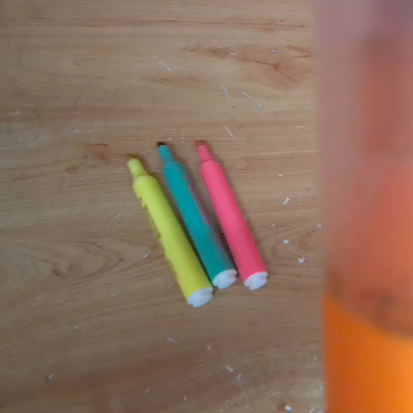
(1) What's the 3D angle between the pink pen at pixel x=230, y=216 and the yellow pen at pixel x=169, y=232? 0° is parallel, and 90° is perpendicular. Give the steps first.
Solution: Ends: upper x=200, y=143; lower x=259, y=287
Axis, lower to upper (right, down, forward): x=-0.30, y=-0.80, z=0.52
Other ends: upper x=132, y=156; lower x=204, y=304
Other axis, lower to upper: x=-0.40, y=-0.76, z=0.51
Result: 6 deg
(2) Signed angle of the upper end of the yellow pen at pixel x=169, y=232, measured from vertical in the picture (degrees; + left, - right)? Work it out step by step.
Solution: Ends: upper x=132, y=156; lower x=204, y=304
Result: 26
